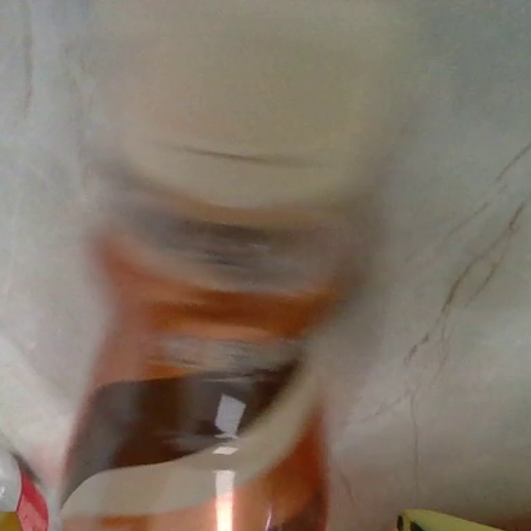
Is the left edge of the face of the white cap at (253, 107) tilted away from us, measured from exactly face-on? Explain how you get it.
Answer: Normal (right, down, forward): [-0.33, 0.61, -0.72]
Result: Yes.
